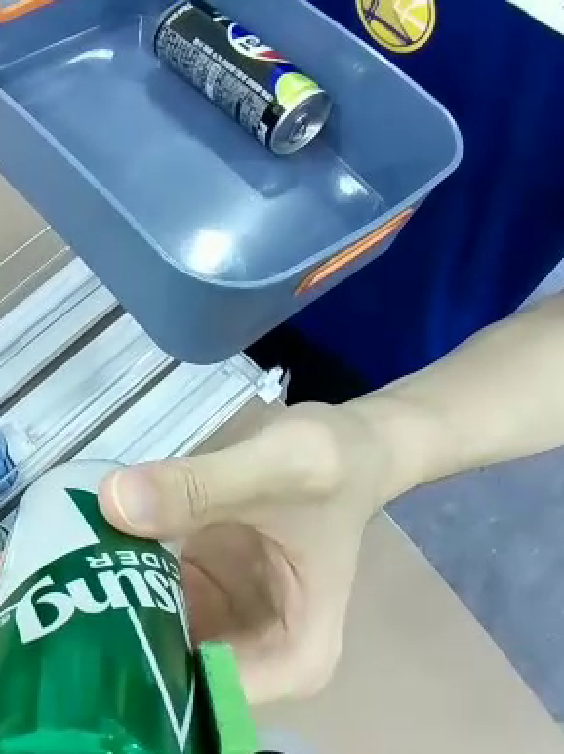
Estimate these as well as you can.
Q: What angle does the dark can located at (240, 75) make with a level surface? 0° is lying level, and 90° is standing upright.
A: 1 degree
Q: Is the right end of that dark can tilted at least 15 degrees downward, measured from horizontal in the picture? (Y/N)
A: Y
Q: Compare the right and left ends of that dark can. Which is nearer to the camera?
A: The right end
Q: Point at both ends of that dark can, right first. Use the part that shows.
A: (315, 135) and (162, 19)
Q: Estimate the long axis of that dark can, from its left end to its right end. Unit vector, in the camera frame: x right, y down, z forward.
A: (0.66, 0.73, -0.18)
